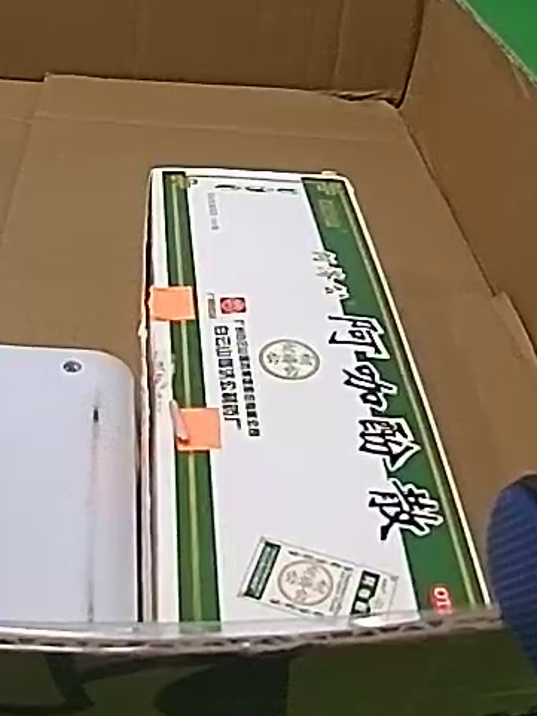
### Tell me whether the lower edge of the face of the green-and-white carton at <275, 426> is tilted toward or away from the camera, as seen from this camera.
Toward.

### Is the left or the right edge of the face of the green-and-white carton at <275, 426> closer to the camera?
Left.

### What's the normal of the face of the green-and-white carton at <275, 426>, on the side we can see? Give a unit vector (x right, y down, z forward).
[0.13, -0.75, -0.64]

